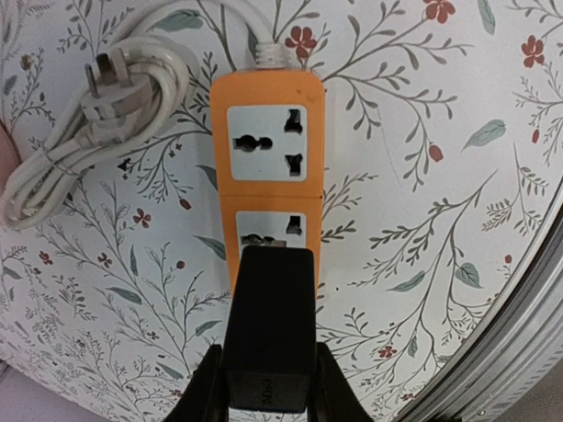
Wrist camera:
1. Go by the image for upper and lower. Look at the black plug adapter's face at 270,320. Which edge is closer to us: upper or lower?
Lower
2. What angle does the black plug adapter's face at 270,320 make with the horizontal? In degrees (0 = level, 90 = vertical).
81 deg
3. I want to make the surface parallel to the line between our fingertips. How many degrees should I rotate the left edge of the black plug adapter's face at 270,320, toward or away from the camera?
0 deg
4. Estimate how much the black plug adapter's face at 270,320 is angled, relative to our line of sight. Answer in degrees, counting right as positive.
1
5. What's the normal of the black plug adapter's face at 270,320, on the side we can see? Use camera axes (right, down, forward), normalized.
x=0.03, y=-0.79, z=-0.61
